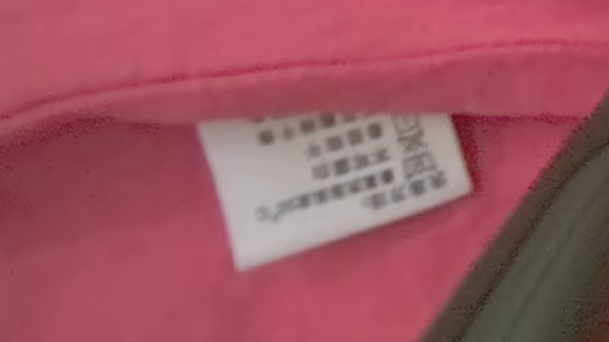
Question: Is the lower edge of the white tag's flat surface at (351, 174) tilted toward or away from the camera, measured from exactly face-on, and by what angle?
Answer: 3 deg toward

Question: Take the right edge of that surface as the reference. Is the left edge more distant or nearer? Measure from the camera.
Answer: more distant

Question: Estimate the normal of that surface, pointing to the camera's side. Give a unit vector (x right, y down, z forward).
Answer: x=-0.26, y=-0.07, z=-0.96

